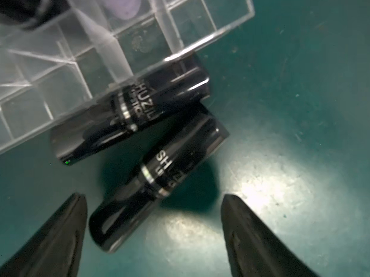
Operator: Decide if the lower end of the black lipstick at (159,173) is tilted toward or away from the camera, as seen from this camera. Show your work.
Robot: Ends: lower (94,240); upper (213,116)
Axis, upper to lower (right, down, forward): [-0.71, 0.69, 0.08]
Result: Away
